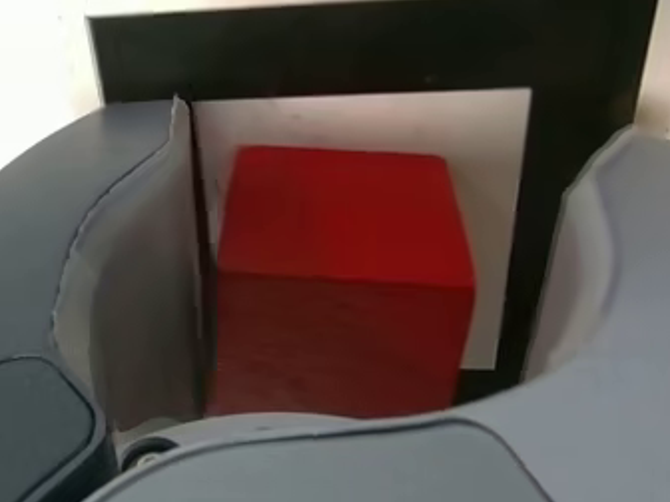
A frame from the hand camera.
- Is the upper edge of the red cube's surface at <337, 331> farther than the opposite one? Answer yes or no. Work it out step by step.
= Normal (right, down, forward): [0.00, 0.52, -0.85]
Result: no
